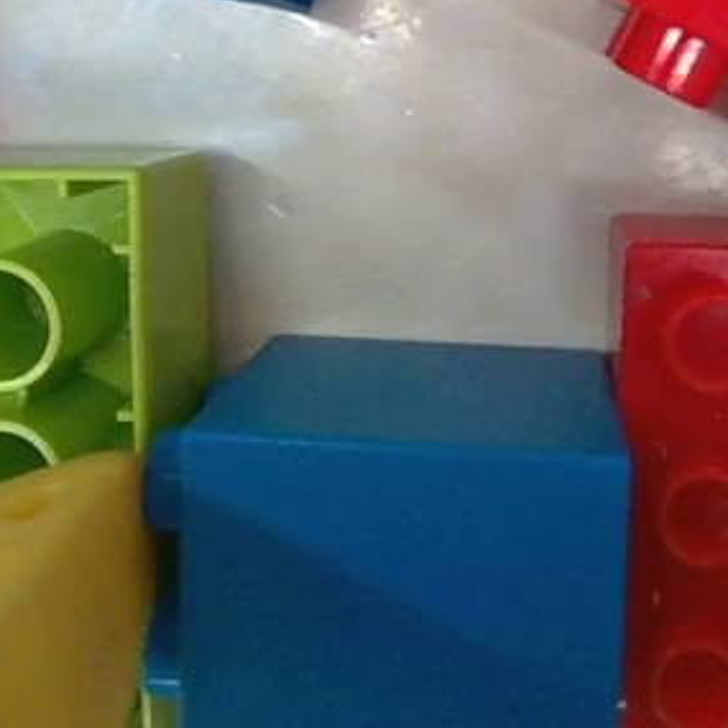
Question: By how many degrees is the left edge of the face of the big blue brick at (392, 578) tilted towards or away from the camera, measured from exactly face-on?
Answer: away from the camera by 7 deg

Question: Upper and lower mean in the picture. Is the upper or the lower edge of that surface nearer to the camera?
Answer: the upper edge

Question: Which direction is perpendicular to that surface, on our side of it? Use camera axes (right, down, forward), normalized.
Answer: x=-0.14, y=0.26, z=-0.96

